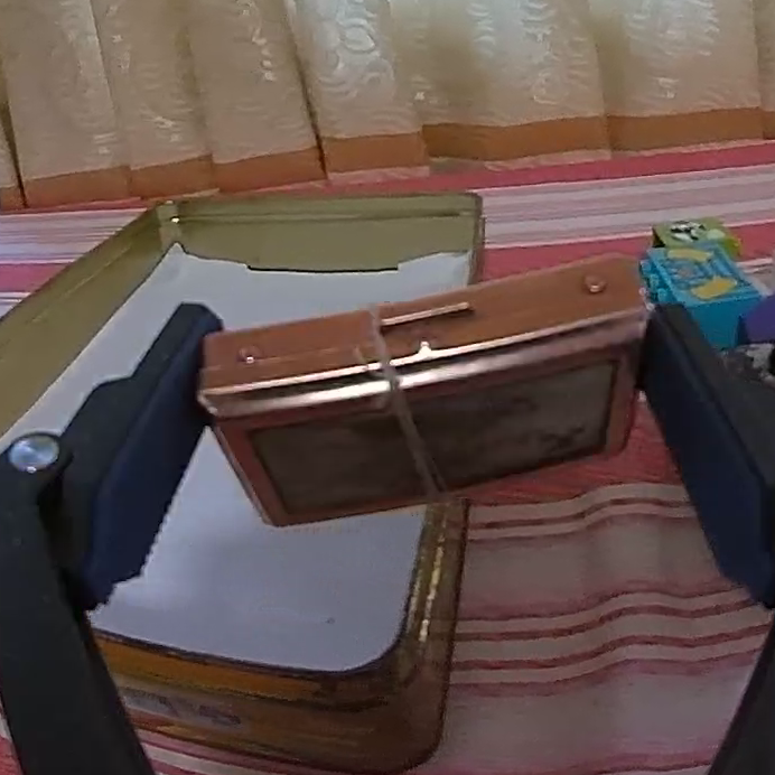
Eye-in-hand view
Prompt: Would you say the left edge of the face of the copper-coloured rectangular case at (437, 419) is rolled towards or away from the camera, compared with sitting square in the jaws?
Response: towards

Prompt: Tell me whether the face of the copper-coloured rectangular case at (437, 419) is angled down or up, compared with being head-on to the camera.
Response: down

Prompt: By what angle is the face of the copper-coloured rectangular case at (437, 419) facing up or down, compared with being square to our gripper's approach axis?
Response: down by 9°

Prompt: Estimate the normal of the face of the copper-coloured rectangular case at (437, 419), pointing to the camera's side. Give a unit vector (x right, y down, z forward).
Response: (0.13, 0.70, -0.70)

